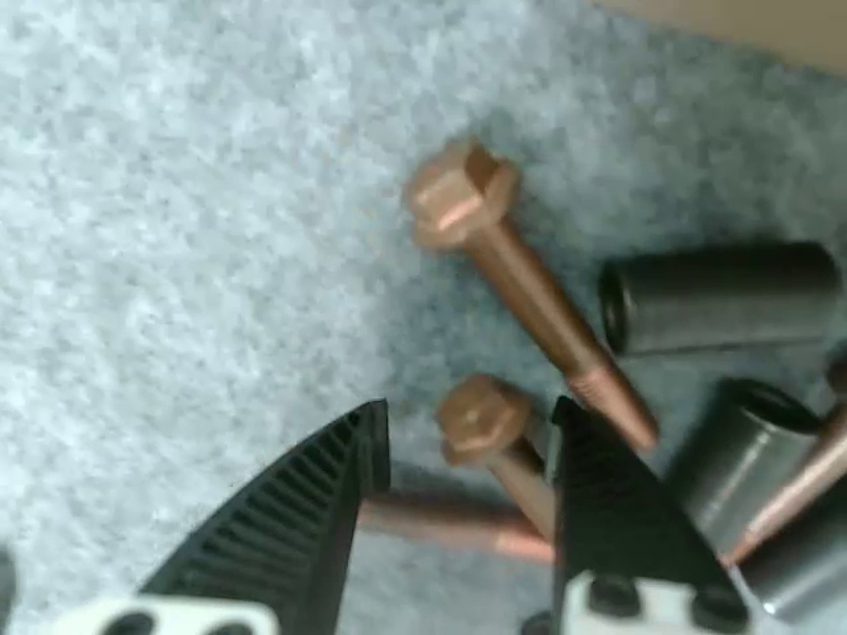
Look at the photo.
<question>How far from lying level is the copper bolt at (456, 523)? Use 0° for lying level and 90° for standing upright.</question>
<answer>2 degrees.</answer>
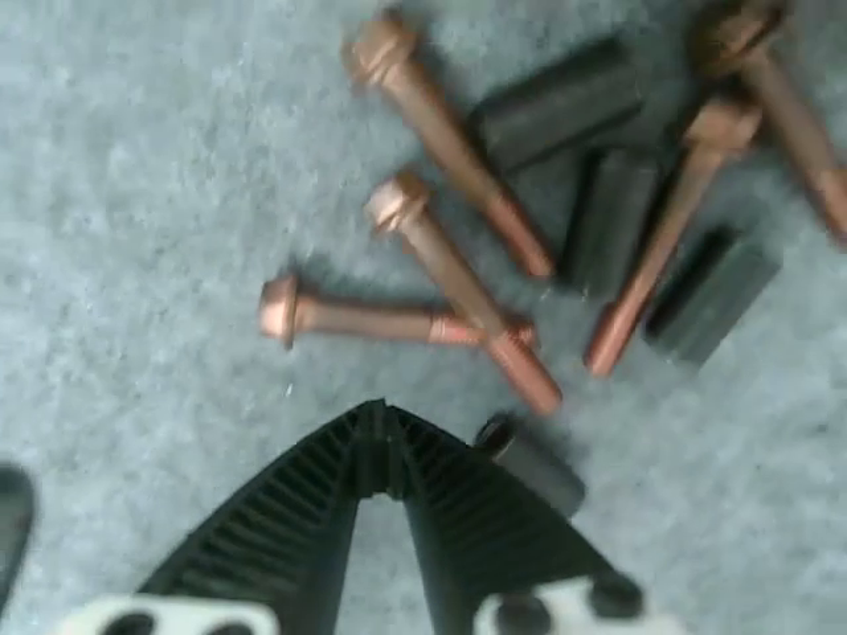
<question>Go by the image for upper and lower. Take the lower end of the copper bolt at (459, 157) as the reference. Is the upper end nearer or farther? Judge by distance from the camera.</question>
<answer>Nearer.</answer>
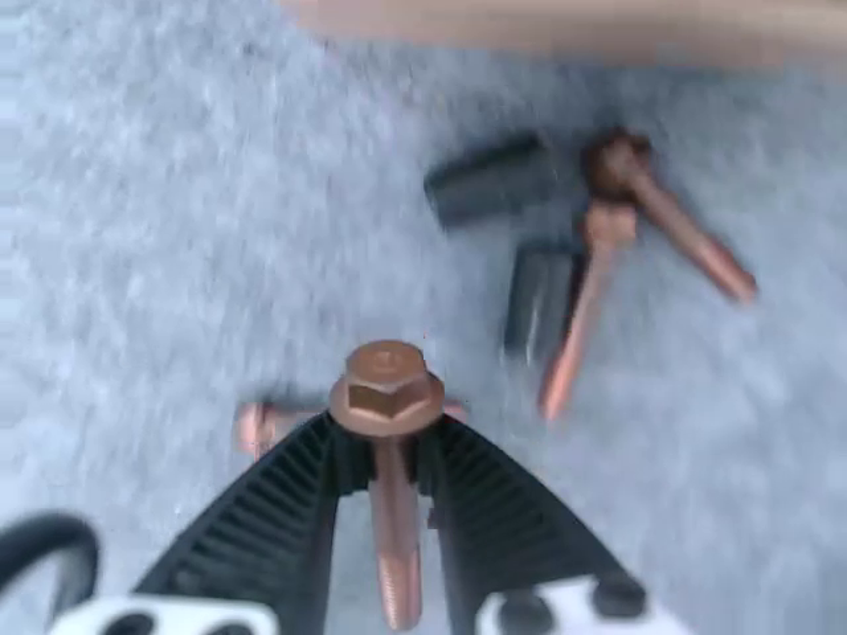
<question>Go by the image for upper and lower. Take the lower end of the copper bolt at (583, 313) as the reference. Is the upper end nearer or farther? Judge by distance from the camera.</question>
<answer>Nearer.</answer>
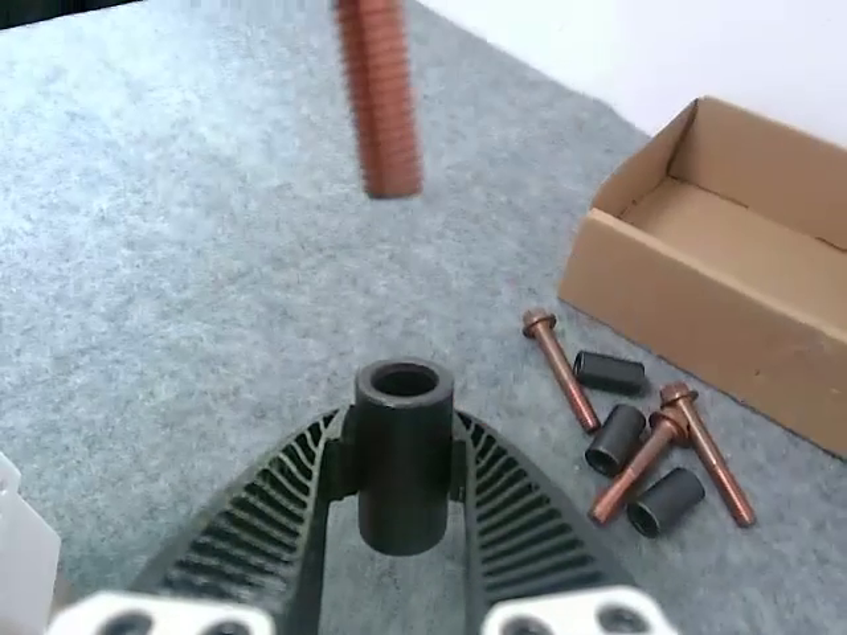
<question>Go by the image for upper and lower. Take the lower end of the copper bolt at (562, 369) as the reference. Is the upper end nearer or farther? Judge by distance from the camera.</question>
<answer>Farther.</answer>
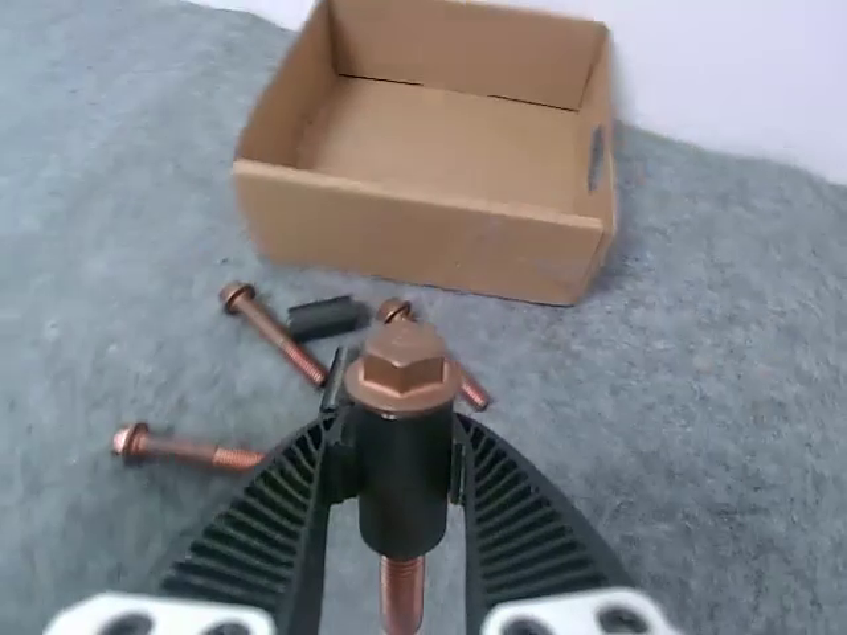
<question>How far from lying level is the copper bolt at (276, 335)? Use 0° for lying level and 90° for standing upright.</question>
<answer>5 degrees.</answer>
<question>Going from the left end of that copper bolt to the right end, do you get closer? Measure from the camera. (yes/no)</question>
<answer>Yes.</answer>
